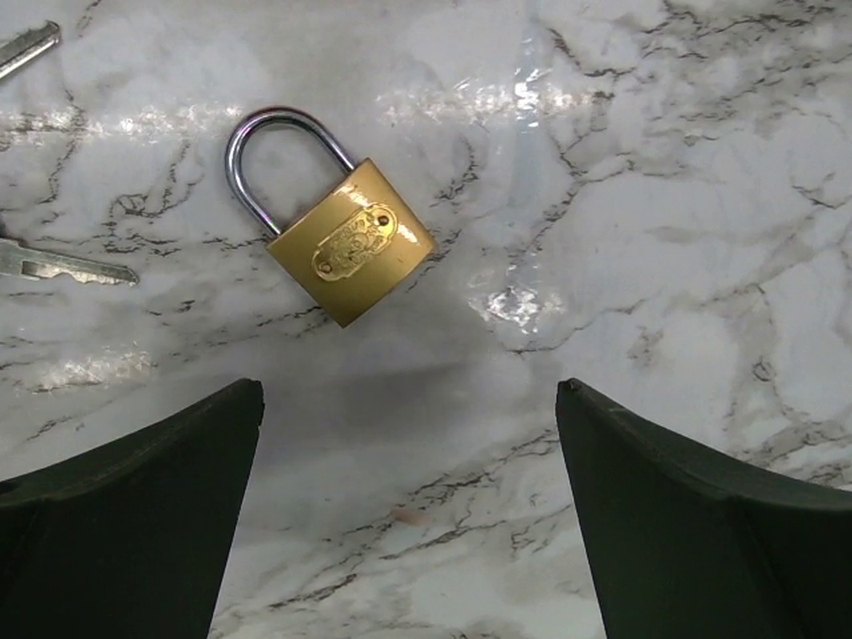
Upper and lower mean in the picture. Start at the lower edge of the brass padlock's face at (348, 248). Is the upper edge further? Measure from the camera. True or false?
False
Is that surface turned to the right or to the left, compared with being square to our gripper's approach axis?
Right
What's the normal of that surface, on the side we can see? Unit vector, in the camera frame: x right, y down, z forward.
(0.25, 0.28, -0.93)
